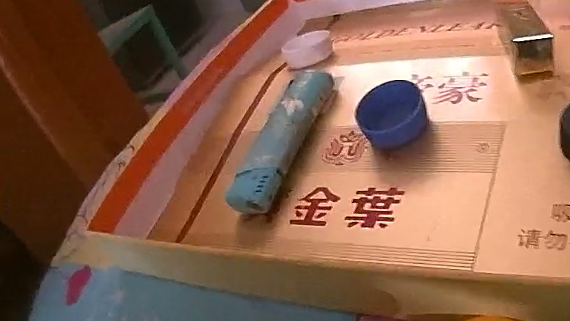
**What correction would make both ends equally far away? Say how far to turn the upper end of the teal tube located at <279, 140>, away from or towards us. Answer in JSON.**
{"turn": "towards", "degrees": 33}

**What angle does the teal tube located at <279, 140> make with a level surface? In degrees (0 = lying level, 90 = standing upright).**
6°

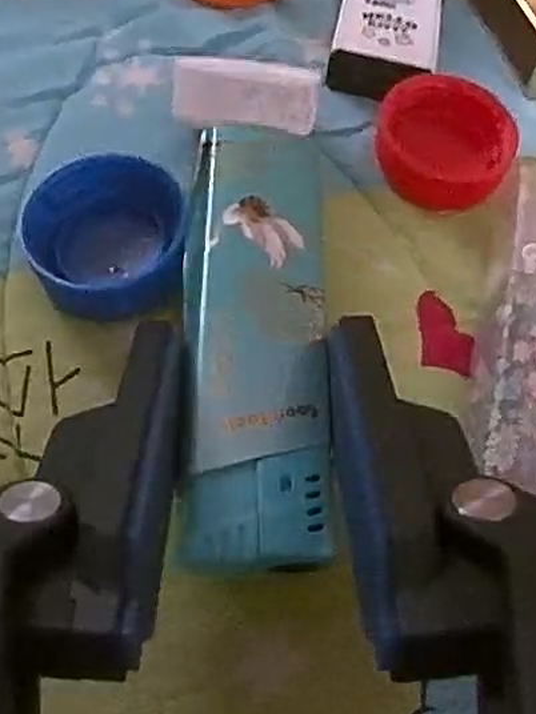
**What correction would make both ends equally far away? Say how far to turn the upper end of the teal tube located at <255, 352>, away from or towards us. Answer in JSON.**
{"turn": "towards", "degrees": 24}

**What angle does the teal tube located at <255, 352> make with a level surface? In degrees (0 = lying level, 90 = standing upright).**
5°

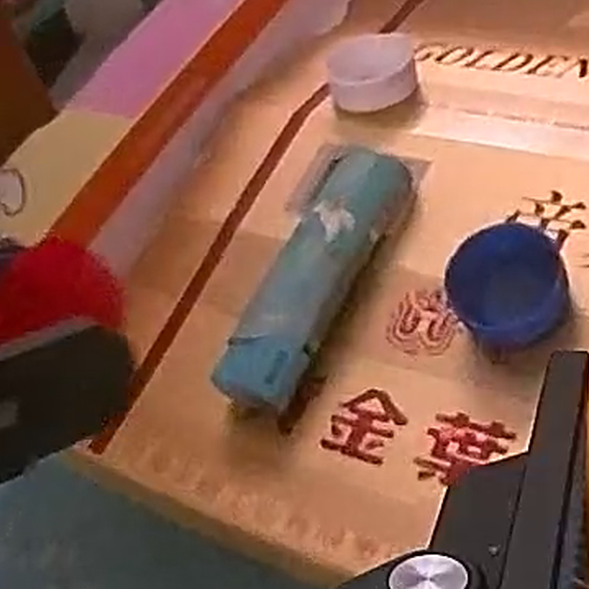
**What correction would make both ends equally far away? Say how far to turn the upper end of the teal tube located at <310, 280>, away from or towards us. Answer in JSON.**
{"turn": "towards", "degrees": 22}

